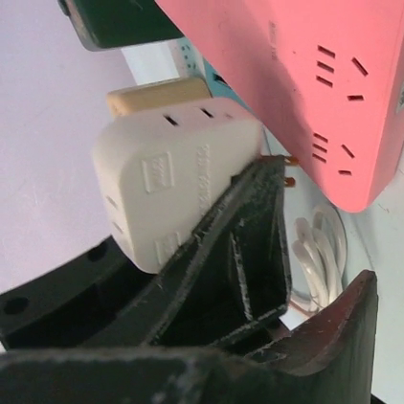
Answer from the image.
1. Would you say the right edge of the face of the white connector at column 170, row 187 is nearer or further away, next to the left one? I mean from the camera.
further away
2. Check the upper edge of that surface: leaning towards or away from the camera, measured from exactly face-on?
towards
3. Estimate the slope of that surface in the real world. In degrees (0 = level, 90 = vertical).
82°
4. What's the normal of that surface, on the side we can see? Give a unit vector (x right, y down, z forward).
x=0.50, y=0.56, z=-0.67
